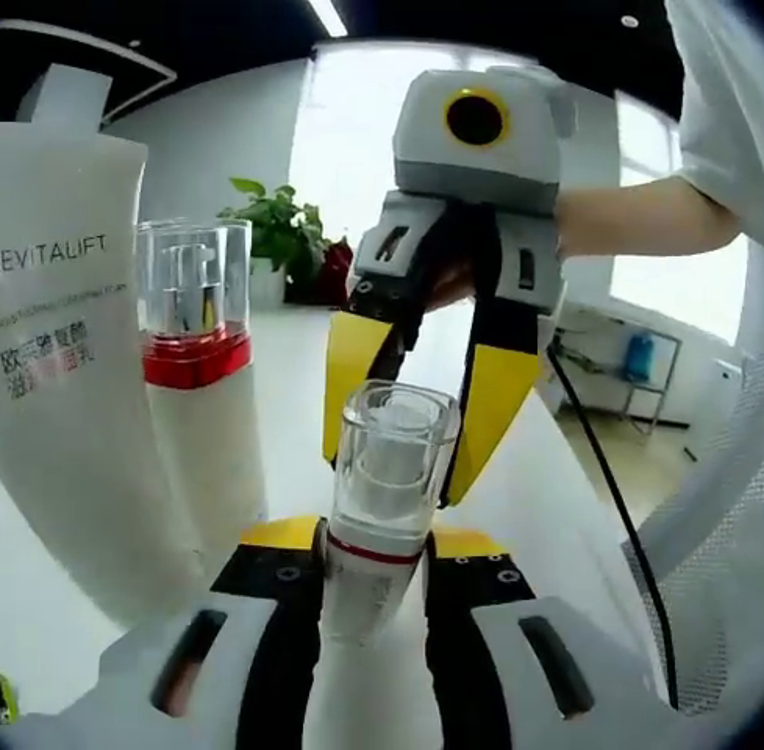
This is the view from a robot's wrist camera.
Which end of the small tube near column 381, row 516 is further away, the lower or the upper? lower
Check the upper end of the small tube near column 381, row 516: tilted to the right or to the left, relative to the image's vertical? right
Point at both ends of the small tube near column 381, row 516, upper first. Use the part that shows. column 408, row 385 and column 350, row 643
